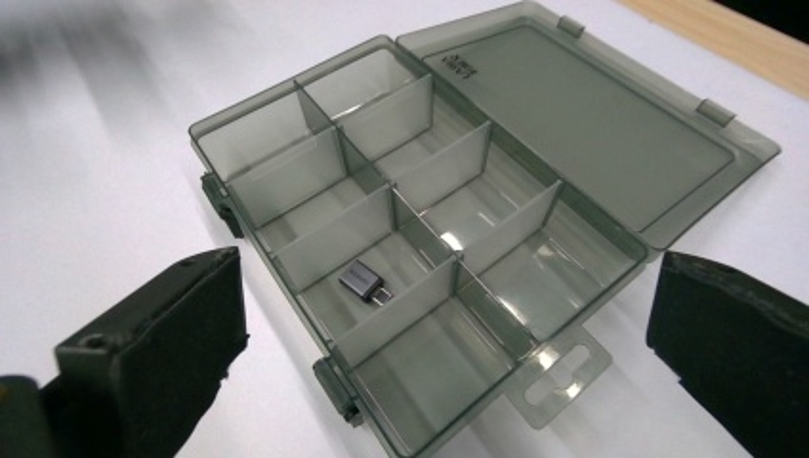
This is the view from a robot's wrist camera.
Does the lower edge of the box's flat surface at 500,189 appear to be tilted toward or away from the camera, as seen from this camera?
Toward
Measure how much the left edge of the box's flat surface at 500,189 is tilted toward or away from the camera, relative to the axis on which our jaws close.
3 degrees away
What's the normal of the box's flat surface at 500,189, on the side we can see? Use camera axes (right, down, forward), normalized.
x=-0.05, y=-0.51, z=-0.86
